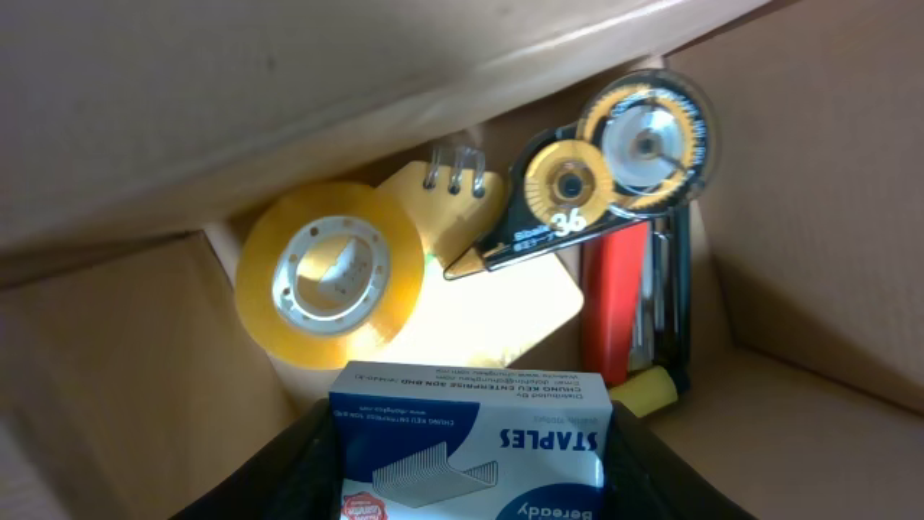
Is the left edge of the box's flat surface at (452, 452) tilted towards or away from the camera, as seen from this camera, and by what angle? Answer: away by 7 degrees
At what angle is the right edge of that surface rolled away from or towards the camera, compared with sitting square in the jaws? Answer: towards by 5 degrees
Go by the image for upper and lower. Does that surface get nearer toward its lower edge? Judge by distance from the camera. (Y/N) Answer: N
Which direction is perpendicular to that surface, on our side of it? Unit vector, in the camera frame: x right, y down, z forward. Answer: (-0.09, 0.17, -0.98)
